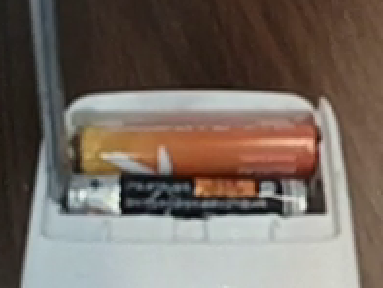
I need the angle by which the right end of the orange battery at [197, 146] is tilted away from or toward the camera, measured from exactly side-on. 2° toward
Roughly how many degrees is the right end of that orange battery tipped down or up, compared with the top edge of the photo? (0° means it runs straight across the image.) 2° up
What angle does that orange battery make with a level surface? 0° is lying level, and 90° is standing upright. 7°
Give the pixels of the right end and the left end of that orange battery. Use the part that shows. [318, 141] and [76, 149]
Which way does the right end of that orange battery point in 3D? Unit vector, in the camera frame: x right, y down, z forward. [1.00, -0.03, -0.03]
